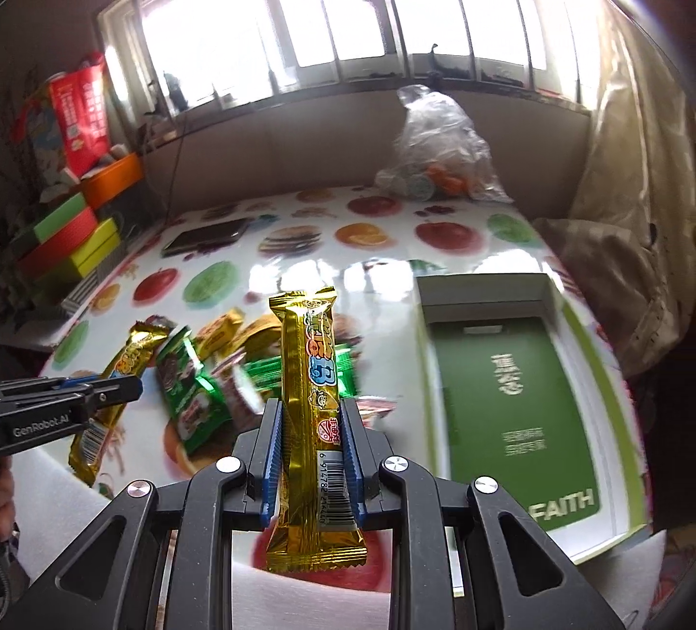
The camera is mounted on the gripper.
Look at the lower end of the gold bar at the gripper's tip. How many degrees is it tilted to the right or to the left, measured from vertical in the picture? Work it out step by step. Ends: lower (317, 573); upper (307, 288)
Result: 2° right.
